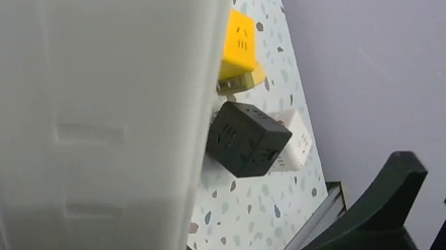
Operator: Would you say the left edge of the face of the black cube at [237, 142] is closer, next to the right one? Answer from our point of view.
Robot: Nope
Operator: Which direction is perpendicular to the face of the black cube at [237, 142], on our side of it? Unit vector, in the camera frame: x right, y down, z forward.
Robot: x=-0.38, y=0.09, z=-0.92
